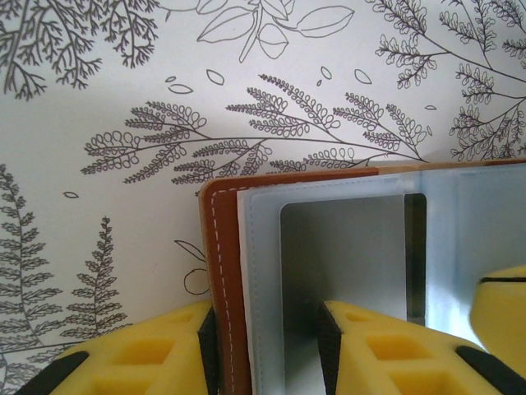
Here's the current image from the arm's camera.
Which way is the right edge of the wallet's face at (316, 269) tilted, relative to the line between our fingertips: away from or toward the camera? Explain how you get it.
Normal (right, down, forward): (0.36, 0.11, -0.93)
Line between the fingertips: (1.00, -0.02, -0.02)
Result: Away
